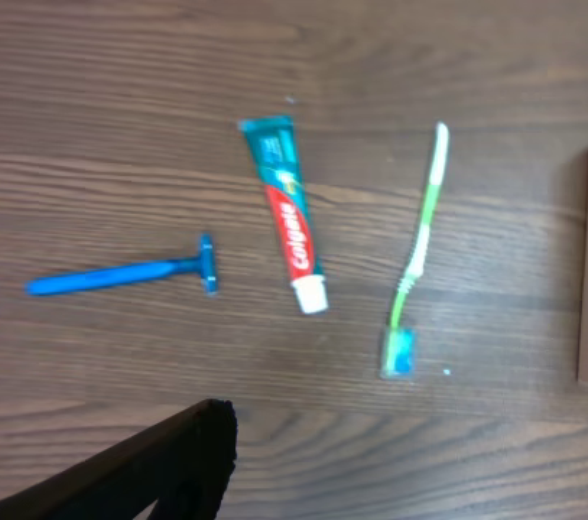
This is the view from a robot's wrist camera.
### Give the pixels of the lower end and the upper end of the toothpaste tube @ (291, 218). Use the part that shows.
(315, 312) and (266, 117)

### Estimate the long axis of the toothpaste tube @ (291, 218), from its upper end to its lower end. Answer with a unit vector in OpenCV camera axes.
x=0.22, y=0.94, z=-0.26

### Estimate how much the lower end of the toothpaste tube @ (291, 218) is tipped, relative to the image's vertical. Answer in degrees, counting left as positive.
-14

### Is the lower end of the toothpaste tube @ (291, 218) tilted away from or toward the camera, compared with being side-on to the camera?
toward

